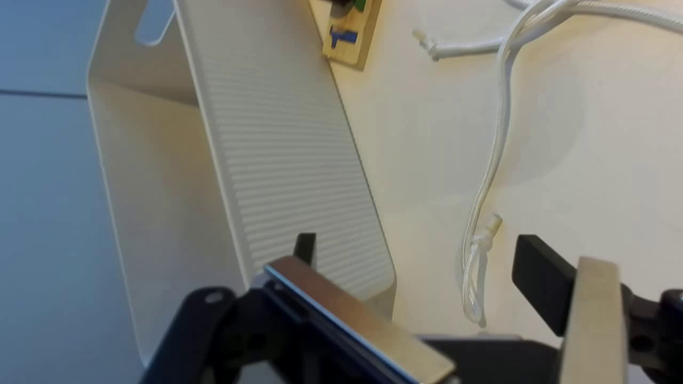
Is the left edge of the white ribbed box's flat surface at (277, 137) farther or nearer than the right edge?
Nearer
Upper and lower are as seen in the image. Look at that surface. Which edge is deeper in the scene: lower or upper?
Upper
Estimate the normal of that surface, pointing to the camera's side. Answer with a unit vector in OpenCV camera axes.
[0.68, -0.31, -0.66]
